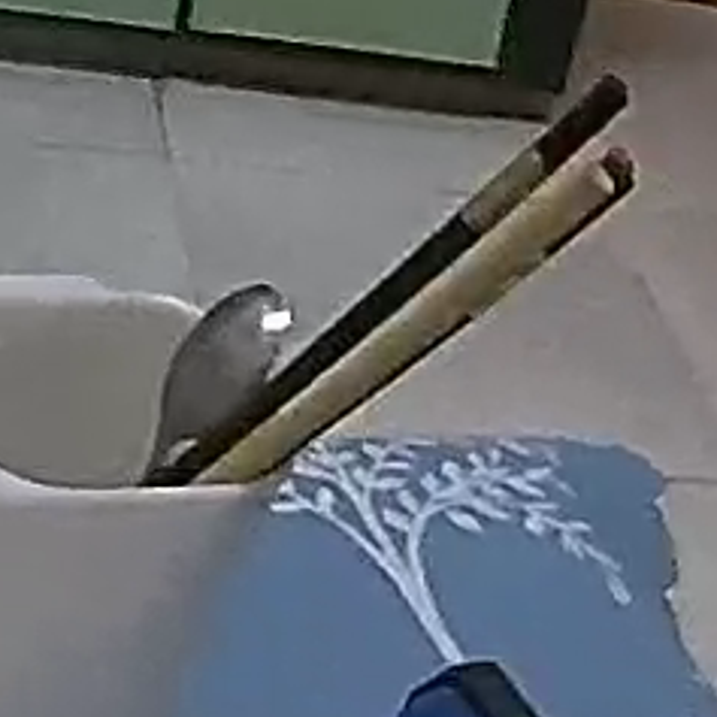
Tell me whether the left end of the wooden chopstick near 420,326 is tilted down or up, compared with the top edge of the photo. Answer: Down
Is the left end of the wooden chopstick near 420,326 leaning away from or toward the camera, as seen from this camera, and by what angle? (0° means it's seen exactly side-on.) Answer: 30 degrees away from the camera
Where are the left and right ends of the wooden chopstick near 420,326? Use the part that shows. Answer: 208,490 and 626,155
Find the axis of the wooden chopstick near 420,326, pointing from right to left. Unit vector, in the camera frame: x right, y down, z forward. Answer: (-0.67, 0.52, 0.53)
